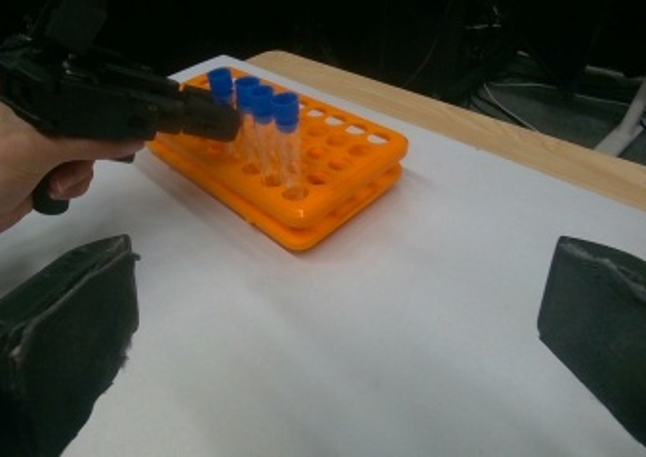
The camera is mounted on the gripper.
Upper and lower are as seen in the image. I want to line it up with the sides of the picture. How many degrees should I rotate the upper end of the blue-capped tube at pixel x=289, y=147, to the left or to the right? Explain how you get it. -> Ends: upper x=284, y=92; lower x=294, y=199
Result: turn it 5° right
